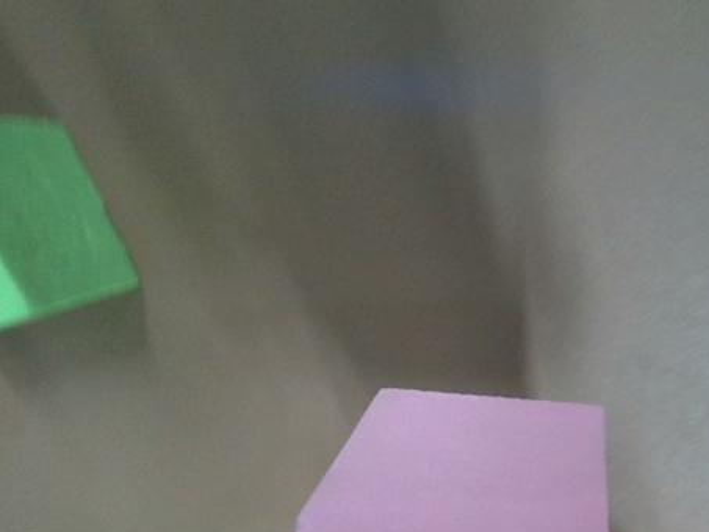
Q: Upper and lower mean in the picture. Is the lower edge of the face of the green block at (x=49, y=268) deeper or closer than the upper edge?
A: Closer.
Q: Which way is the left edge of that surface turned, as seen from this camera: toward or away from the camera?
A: Toward.
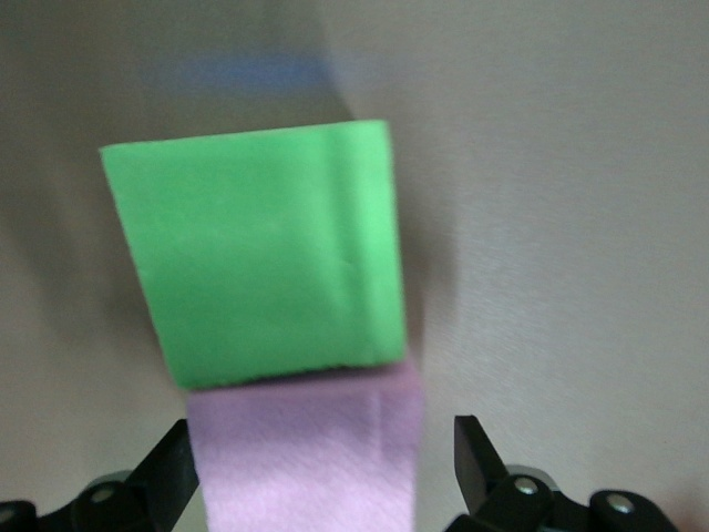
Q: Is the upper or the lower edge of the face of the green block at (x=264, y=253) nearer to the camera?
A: Upper.
